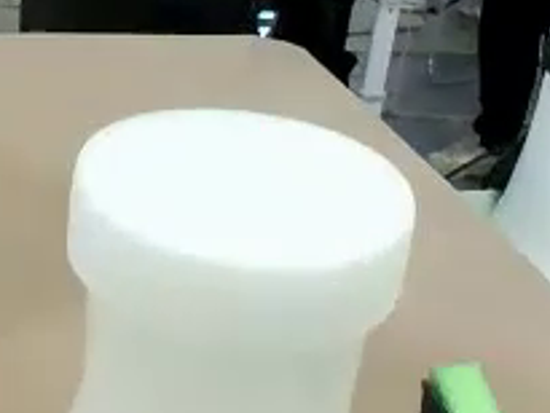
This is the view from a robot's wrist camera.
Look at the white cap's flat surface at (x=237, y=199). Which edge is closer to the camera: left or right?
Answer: The left edge.
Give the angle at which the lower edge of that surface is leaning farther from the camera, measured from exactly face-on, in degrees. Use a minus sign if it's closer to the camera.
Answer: -60
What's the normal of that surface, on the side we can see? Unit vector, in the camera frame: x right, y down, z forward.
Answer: (0.14, -0.86, -0.49)
